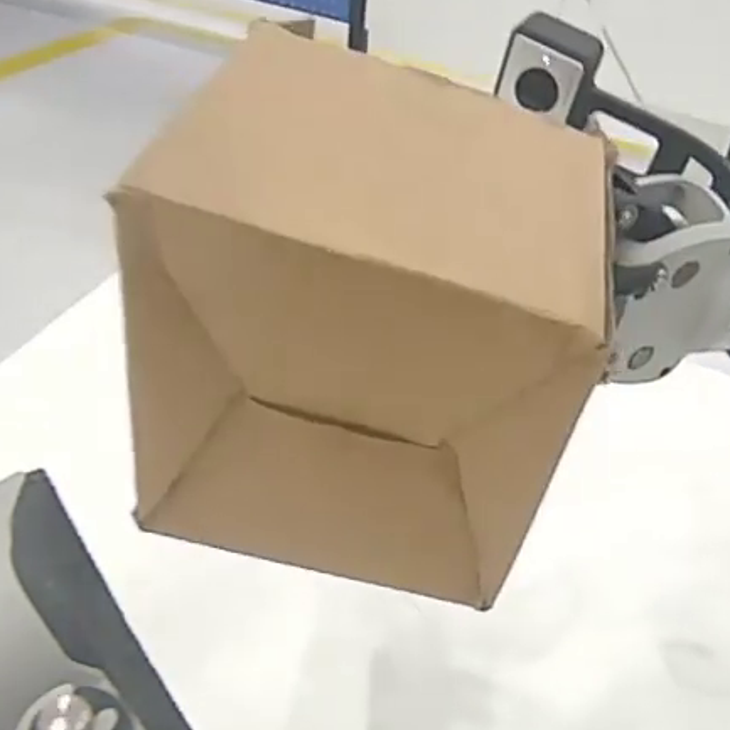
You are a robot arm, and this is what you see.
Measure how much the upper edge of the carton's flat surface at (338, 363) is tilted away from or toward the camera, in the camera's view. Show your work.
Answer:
Normal (right, down, forward): (-0.20, 0.61, -0.77)
Result: toward by 39 degrees
